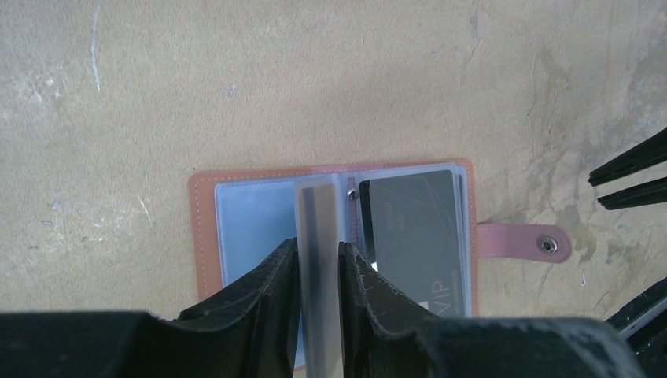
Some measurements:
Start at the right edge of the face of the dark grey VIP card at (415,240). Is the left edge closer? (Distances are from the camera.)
yes

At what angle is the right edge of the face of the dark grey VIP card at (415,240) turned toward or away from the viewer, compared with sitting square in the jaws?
13 deg away

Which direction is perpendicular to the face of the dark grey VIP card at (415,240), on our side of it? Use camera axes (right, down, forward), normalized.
x=0.23, y=0.06, z=-0.97

